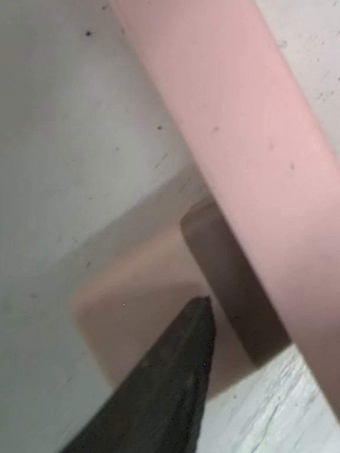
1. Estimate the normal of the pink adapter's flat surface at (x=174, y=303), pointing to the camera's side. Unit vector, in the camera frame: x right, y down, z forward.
x=-0.40, y=0.23, z=-0.89
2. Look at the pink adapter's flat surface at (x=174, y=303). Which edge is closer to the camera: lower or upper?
upper
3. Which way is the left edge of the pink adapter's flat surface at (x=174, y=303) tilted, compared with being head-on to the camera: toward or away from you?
away
